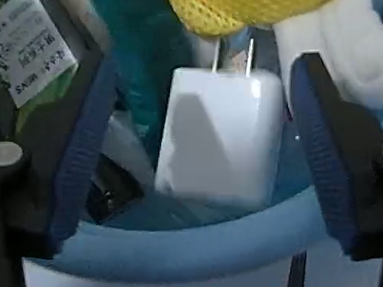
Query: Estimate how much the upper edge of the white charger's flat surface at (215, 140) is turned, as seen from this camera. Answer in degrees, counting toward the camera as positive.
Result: -9
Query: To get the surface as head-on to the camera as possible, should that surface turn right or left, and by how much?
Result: turn it right by 18°
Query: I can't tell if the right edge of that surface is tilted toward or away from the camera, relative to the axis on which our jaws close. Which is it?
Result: toward
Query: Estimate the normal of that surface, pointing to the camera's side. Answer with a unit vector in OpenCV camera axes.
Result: (-0.35, -0.15, -0.92)
